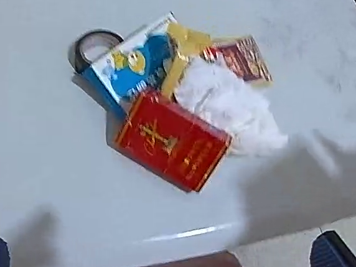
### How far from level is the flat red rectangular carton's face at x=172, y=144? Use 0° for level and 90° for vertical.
50°

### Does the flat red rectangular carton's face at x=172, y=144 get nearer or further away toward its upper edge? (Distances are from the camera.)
Nearer

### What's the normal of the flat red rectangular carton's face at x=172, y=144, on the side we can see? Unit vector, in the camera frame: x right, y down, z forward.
(-0.20, 0.29, -0.94)

